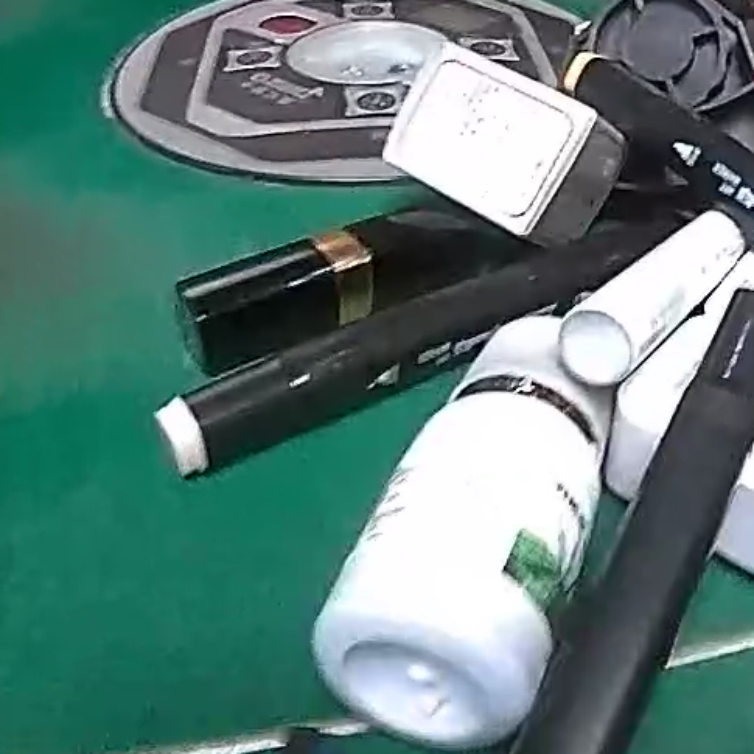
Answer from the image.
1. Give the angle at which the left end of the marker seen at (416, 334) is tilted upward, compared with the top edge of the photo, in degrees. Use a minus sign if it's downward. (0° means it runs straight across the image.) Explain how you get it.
Ends: left (167, 450); right (671, 230)
Result: -24
